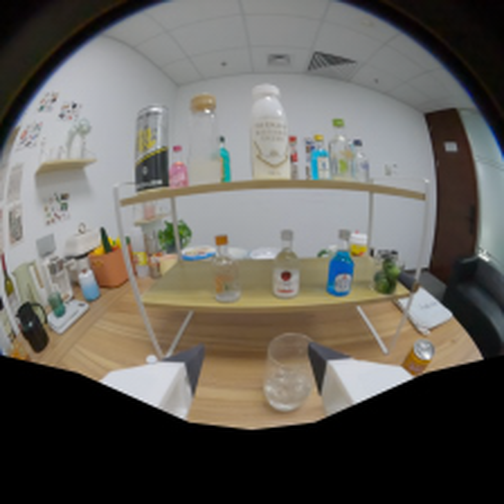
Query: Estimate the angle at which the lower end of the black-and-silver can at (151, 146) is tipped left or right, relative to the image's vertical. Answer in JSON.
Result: {"direction": "left", "degrees": 2}
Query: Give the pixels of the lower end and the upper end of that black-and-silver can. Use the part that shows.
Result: (152, 188) and (154, 106)
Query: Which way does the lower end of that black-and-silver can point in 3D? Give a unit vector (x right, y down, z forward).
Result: x=0.04, y=0.96, z=0.29
